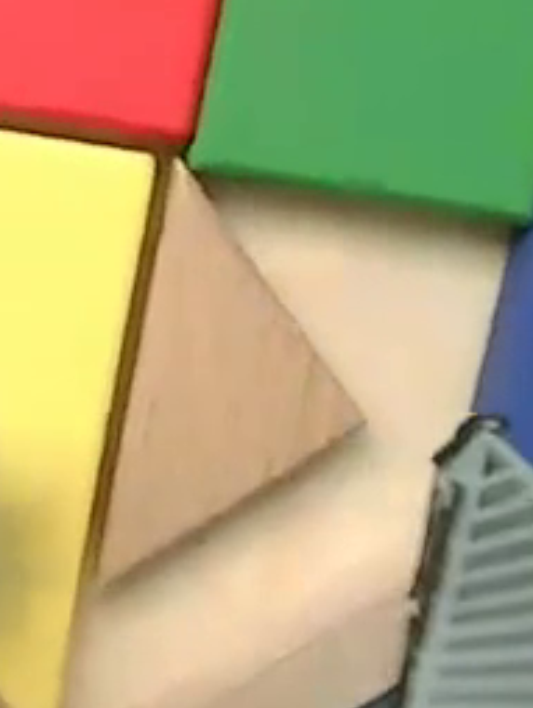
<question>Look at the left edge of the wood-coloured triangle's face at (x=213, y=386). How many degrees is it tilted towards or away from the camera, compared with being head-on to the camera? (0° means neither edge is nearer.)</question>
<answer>5° towards</answer>
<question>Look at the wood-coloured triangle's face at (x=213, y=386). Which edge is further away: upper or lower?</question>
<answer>lower</answer>
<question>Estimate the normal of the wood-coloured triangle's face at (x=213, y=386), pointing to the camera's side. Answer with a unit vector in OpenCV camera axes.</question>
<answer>[0.13, 0.21, -0.97]</answer>
